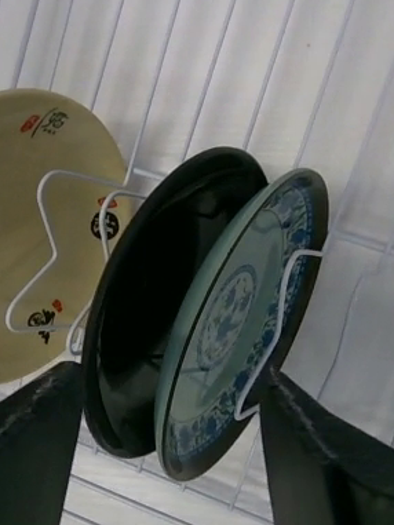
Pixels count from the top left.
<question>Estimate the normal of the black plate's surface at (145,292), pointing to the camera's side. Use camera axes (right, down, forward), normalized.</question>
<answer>(0.71, 0.27, -0.64)</answer>
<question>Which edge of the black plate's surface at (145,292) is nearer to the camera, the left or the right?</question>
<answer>left</answer>
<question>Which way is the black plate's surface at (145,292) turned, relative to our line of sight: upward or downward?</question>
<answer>down</answer>
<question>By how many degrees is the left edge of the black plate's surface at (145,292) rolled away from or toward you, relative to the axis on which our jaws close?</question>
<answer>toward by 46 degrees</answer>
